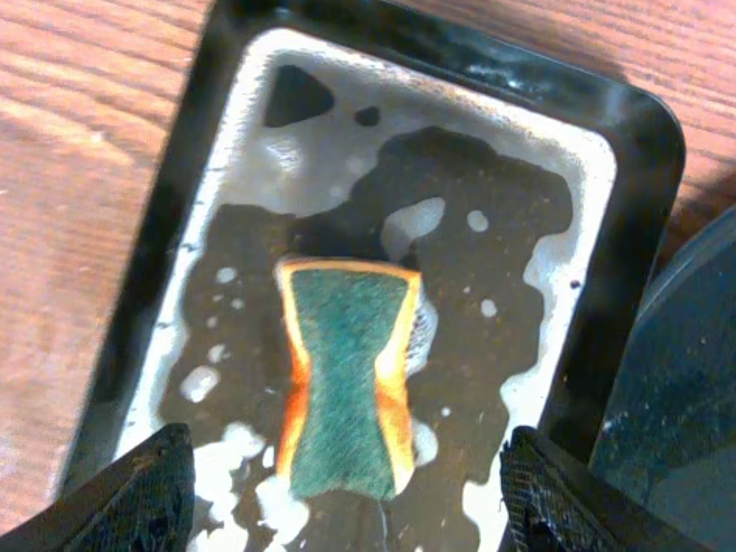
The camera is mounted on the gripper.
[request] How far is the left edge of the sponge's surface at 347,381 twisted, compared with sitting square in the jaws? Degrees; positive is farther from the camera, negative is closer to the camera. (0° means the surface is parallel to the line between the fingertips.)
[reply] 1
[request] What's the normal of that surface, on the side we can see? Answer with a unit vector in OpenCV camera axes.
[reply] [0.01, 0.02, -1.00]
